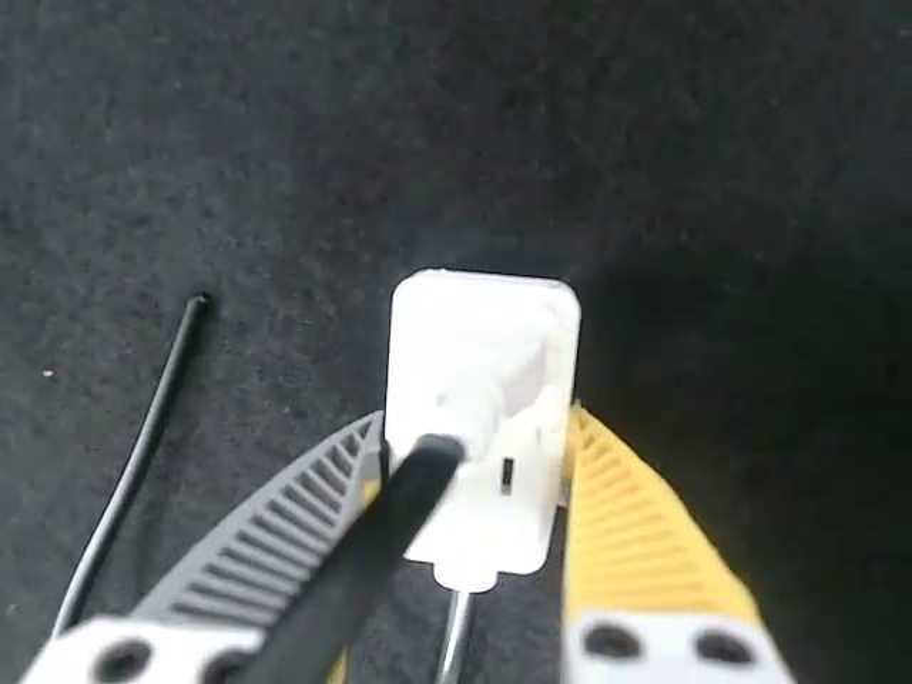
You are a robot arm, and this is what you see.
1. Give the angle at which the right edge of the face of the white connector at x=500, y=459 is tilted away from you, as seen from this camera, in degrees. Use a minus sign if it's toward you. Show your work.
Normal (right, down, forward): (-0.07, 0.20, -0.98)
Result: 0
